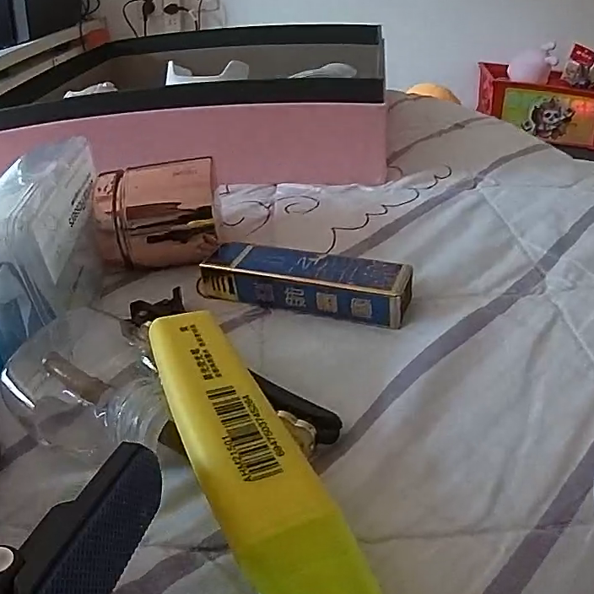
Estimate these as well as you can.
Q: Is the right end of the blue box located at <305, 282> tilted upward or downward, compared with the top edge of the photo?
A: downward
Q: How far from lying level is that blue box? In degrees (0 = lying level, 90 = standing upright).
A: 2°
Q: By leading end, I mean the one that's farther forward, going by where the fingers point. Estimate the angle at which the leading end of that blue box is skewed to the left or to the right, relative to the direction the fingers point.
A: to the left by 74°
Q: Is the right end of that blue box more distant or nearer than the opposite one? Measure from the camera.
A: nearer
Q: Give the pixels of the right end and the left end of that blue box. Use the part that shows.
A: <410, 300> and <200, 265>
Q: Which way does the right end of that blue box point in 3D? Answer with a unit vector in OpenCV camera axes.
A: (0.91, 0.16, -0.38)
